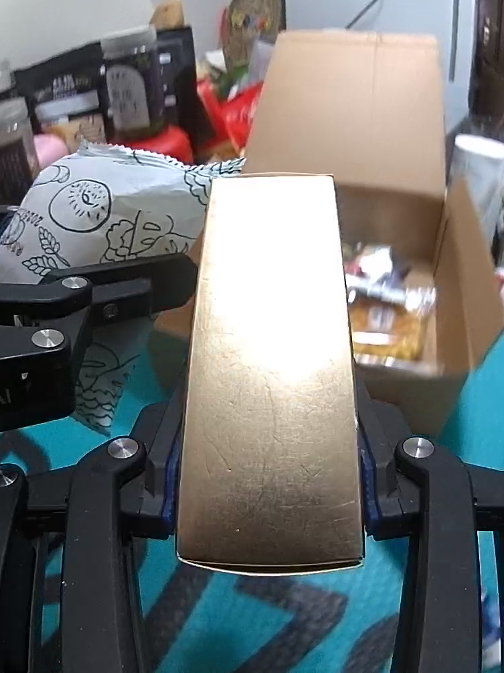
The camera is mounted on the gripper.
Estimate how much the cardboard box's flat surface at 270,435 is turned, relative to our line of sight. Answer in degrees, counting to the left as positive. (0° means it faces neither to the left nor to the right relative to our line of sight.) 1
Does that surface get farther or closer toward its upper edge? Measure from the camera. farther
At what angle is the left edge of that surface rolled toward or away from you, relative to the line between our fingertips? 1° away from me
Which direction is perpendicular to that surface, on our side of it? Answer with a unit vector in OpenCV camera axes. x=-0.05, y=-0.45, z=-0.89
